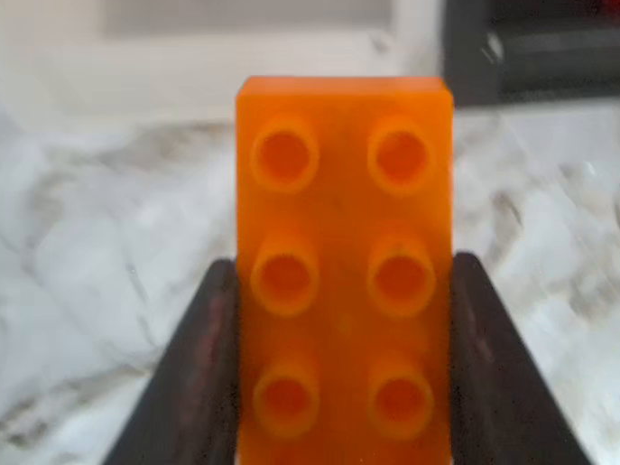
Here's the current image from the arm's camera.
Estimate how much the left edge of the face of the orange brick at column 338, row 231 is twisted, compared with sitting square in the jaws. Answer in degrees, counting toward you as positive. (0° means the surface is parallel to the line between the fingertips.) -2
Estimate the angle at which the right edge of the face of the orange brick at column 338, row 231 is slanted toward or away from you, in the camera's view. Toward by 1 deg.
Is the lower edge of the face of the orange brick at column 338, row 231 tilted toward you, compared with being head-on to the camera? No.
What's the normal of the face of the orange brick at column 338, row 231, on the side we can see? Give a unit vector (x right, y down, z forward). [-0.07, 0.31, -0.95]
